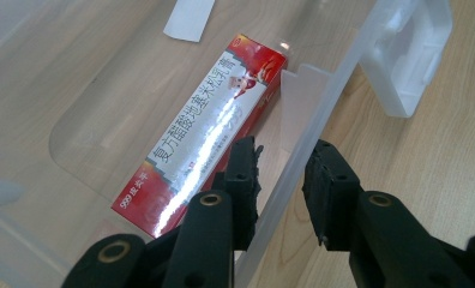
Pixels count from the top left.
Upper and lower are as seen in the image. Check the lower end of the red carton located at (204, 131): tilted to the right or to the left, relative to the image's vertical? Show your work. Ends: lower (134, 224); upper (270, 44)
Result: To the left.
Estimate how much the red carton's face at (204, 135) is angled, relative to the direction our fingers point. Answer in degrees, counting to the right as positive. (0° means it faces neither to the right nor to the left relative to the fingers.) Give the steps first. Normal (right, down, forward): x=-0.06, y=-0.27, z=-0.96
Fingers: x=0.06, y=-0.32, z=0.95
Result: 0
